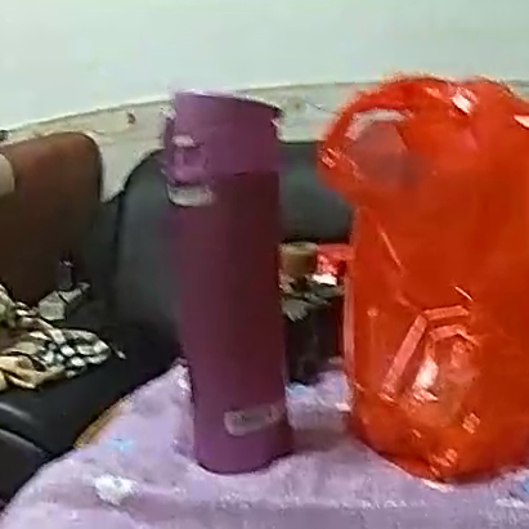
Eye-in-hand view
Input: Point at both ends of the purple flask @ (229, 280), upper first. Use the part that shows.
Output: (225, 88) and (247, 472)
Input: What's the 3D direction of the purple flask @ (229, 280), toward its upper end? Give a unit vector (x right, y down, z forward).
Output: (-0.07, -0.98, -0.20)
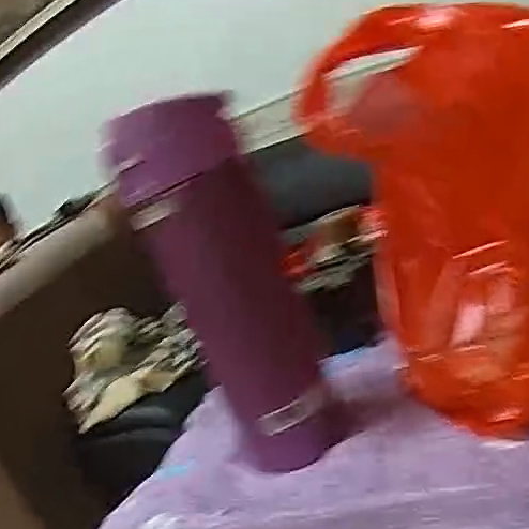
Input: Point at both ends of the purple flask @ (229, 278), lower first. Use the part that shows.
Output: (313, 462) and (158, 95)
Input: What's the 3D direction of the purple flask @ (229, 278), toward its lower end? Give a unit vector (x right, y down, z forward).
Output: (0.39, 0.90, 0.19)
